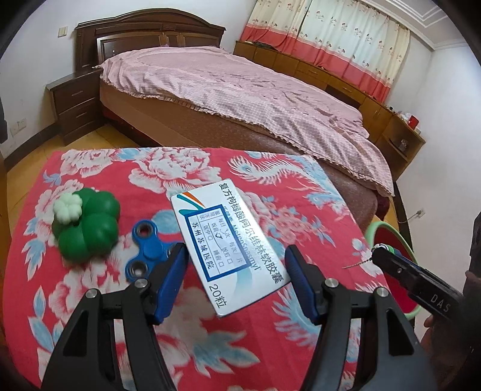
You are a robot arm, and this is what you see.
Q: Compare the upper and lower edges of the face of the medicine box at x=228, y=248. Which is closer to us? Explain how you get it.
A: Normal (right, down, forward): (0.14, -0.60, -0.79)
Result: lower
